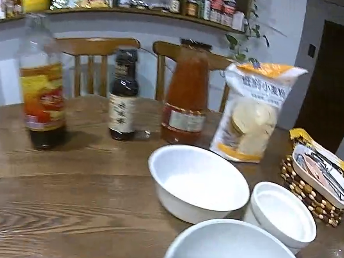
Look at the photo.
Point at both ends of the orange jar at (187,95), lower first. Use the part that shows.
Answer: (178,145) and (195,47)
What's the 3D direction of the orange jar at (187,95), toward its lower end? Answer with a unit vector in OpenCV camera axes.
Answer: [-0.19, 0.95, 0.24]
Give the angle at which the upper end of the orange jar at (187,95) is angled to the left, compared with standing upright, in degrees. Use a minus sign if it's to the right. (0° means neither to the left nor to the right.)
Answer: 1
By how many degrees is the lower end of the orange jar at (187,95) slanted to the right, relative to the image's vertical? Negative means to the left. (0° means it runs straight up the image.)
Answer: -10
